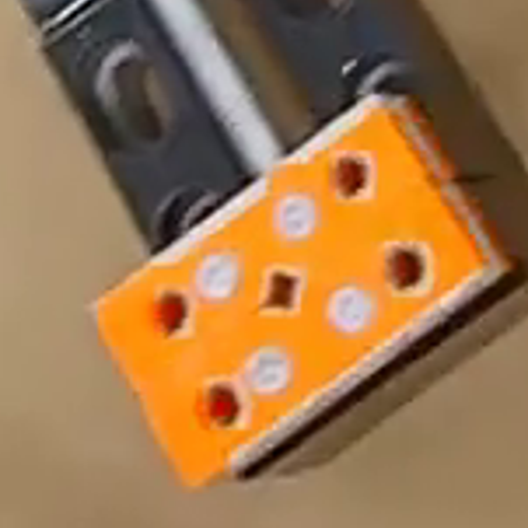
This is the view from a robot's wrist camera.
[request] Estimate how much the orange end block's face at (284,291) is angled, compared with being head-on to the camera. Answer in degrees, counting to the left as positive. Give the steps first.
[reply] Normal (right, down, forward): [-0.34, 0.10, -0.93]
Result: 19
